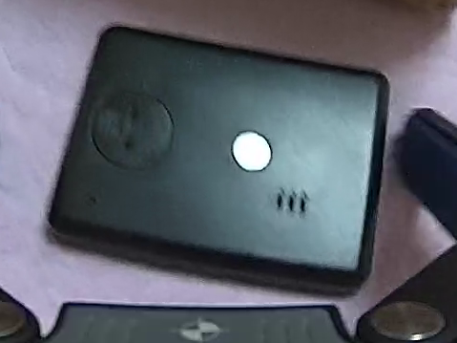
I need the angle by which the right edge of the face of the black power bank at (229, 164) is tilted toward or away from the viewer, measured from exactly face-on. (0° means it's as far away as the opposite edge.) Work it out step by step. Normal (right, down, forward): x=0.06, y=-0.27, z=-0.96
Result: Away by 4°
